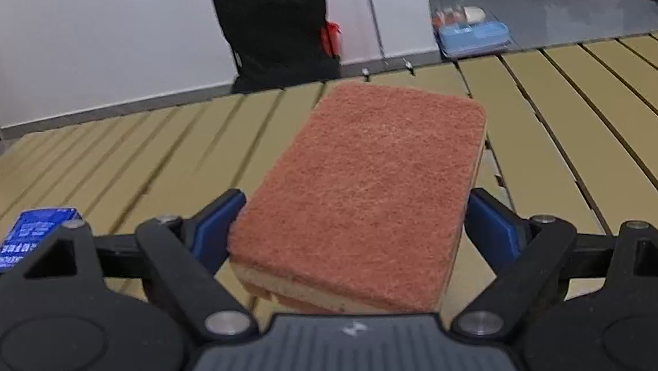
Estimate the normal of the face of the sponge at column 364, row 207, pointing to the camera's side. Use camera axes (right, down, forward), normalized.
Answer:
x=-0.11, y=-0.67, z=-0.73
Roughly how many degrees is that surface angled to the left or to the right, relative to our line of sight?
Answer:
4° to the left.
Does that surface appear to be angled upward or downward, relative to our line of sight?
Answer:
Upward.
